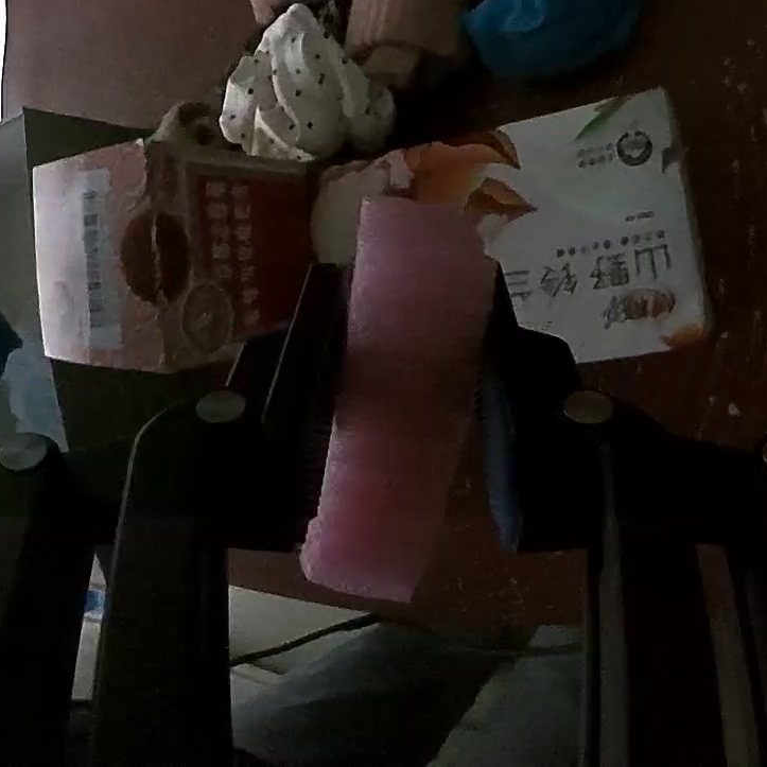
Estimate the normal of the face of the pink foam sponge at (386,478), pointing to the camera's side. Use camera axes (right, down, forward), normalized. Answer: [-0.03, 0.46, -0.89]
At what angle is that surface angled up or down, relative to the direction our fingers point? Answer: 12 deg up.
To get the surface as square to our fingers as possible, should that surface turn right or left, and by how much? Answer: 0 deg.
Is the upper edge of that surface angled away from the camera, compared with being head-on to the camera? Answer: No.
